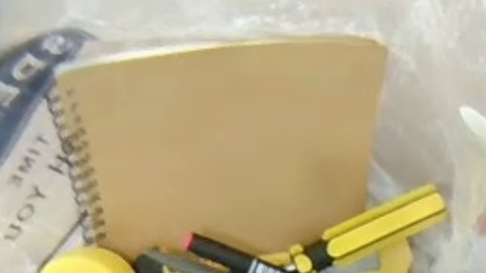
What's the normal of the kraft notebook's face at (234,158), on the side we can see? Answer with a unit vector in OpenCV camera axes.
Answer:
(-0.09, 0.45, -0.89)
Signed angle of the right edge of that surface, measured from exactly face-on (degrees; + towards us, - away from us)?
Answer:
6
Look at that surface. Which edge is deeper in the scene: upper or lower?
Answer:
lower
